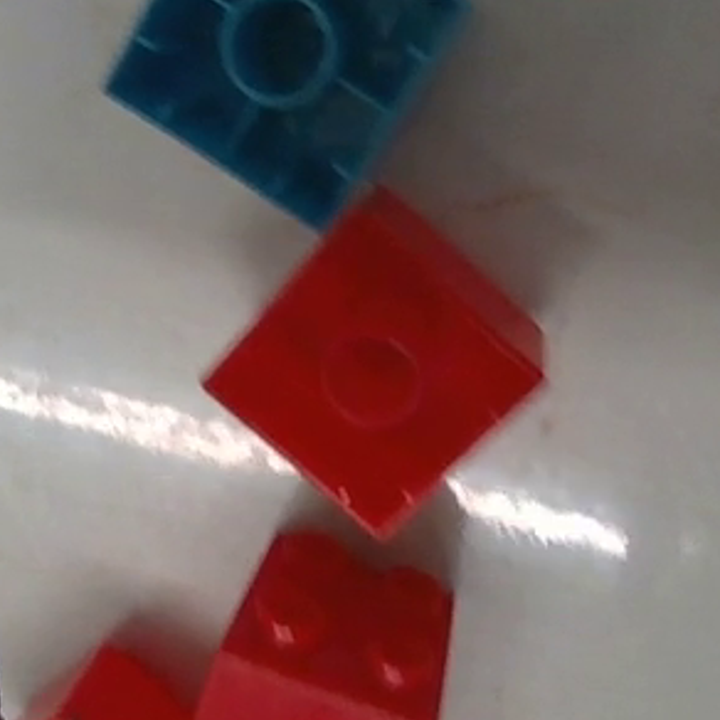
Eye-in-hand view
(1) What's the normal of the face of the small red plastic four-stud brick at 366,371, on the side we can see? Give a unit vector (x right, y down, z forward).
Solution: x=-0.20, y=0.33, z=-0.92
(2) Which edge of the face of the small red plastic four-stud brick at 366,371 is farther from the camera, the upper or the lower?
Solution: Lower.
